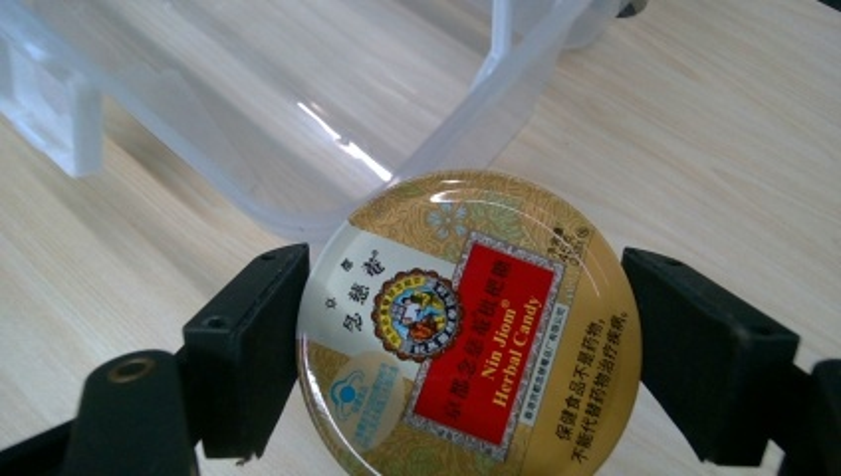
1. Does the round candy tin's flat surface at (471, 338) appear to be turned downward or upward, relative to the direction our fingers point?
Upward.
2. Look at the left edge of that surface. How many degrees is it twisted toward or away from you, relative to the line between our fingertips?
1° toward me.
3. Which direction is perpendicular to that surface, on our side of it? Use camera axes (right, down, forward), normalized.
[0.03, -0.18, -0.98]
